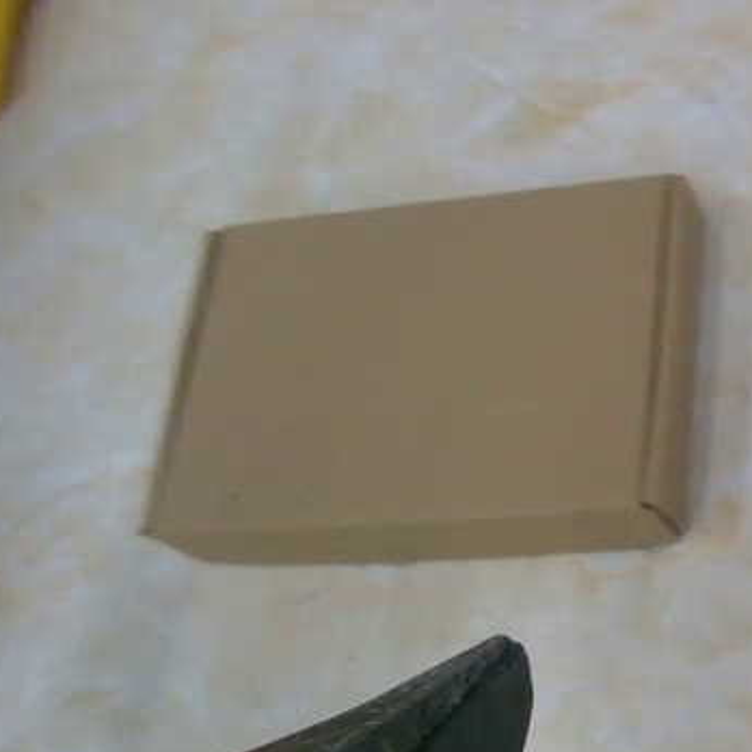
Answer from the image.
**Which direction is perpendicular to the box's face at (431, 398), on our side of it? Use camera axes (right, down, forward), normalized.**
[-0.57, -0.40, -0.72]

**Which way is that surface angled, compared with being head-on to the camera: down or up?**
up

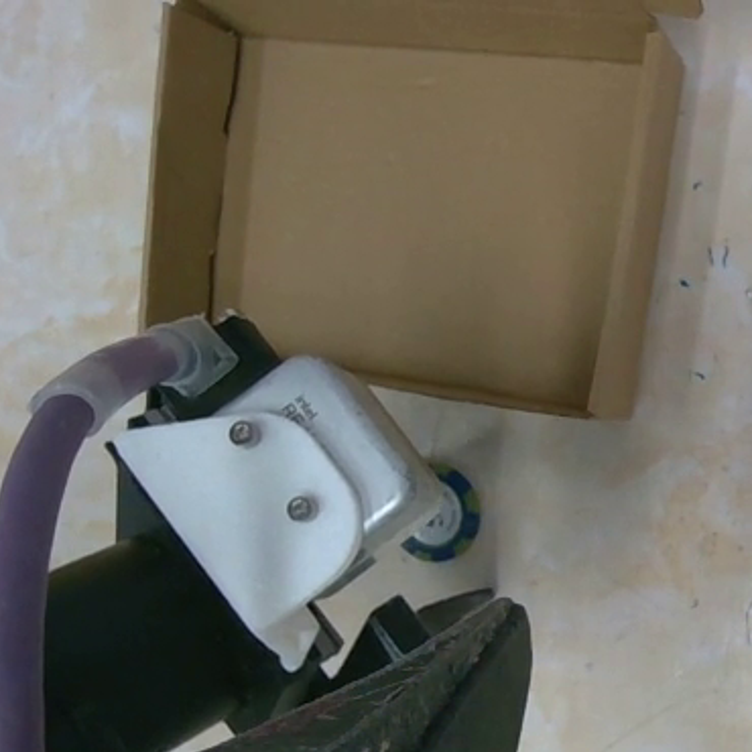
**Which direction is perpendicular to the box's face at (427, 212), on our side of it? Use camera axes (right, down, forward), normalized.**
[-0.59, -0.05, -0.81]

